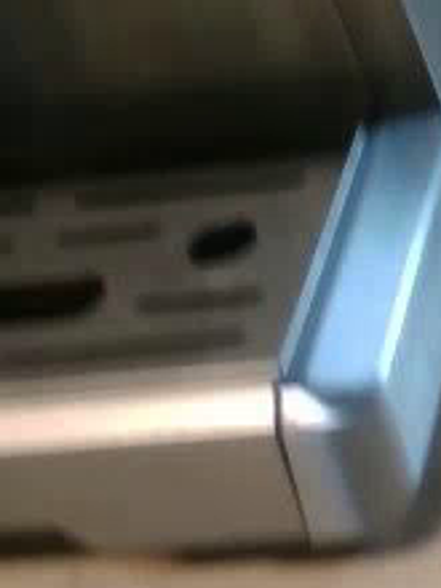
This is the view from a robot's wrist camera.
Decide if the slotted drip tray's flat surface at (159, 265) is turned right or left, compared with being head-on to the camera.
Left.
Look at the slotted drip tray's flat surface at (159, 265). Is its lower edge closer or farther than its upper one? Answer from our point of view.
Closer.
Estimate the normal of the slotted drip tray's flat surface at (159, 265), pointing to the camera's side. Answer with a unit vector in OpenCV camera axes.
(-0.35, -0.73, -0.59)
